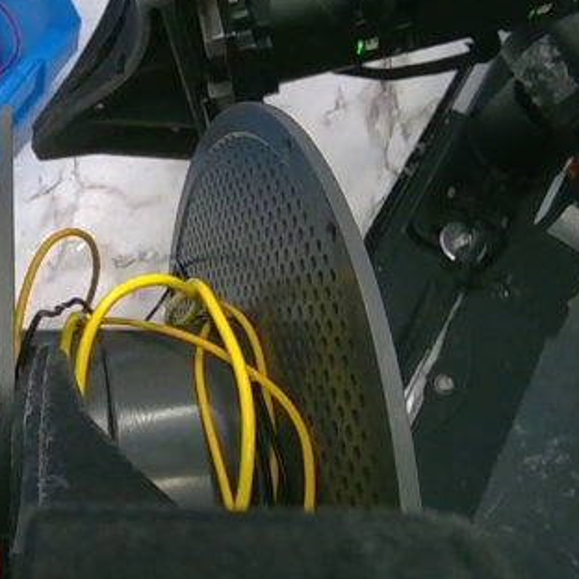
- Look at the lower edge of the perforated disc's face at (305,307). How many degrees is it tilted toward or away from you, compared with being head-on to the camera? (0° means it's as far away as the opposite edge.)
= 2 deg toward
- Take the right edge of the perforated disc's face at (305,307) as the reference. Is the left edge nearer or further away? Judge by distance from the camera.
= further away
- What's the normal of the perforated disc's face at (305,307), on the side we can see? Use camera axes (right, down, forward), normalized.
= (-0.90, -0.02, -0.43)
